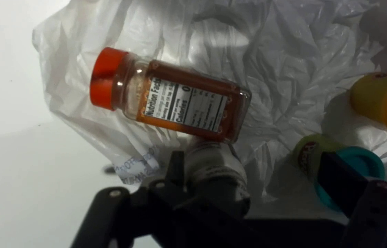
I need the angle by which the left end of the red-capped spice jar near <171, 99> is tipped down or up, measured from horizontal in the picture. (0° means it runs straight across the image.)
17° up
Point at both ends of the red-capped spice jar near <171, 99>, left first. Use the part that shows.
<91, 74> and <244, 121>
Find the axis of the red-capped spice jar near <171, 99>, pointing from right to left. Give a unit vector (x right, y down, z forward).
[-0.96, -0.29, -0.03]
